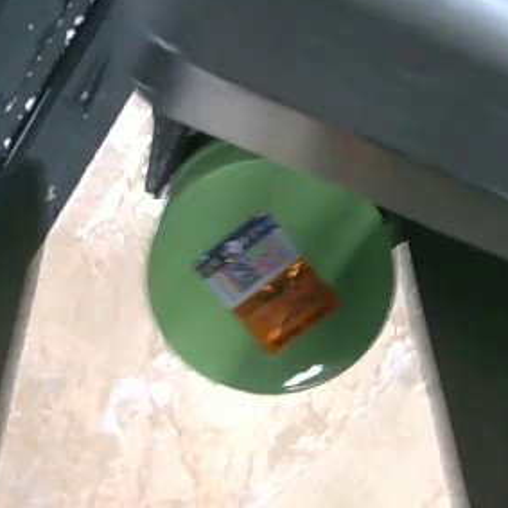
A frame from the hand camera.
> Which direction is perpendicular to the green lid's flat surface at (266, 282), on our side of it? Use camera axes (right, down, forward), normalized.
(0.02, 0.38, -0.92)
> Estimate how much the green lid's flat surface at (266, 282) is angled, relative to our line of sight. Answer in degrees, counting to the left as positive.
-3
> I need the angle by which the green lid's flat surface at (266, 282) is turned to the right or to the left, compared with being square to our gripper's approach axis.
left by 1°
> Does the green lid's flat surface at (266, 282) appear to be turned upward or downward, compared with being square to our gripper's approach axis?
up
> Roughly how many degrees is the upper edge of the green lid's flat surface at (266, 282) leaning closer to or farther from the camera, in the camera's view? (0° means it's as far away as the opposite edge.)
closer by 24°
